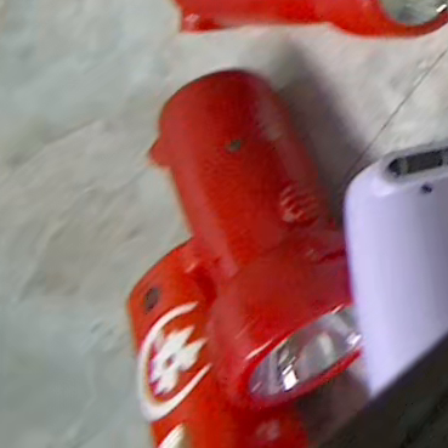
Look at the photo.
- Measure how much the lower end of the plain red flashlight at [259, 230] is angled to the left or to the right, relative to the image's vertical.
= 18 degrees to the right
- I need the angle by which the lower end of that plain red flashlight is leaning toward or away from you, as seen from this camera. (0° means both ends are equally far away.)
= 35 degrees toward me
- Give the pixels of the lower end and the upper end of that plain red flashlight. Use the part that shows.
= [311, 391] and [209, 74]
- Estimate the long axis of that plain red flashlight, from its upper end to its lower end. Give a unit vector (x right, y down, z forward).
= [0.28, 0.76, -0.58]
